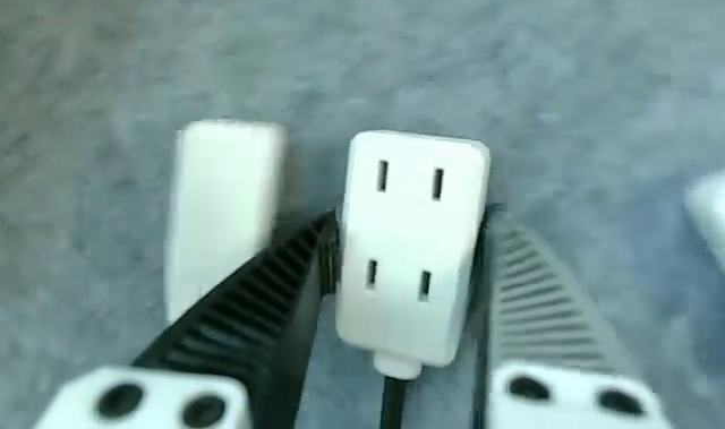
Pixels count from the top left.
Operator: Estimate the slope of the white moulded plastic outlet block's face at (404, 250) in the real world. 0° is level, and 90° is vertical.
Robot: 2 degrees
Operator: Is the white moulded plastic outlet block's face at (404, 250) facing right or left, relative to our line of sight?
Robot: left
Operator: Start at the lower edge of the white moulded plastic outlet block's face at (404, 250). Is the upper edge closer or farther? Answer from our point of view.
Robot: closer
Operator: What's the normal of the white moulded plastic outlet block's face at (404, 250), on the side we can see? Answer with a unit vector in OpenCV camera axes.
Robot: x=-0.30, y=0.15, z=-0.94
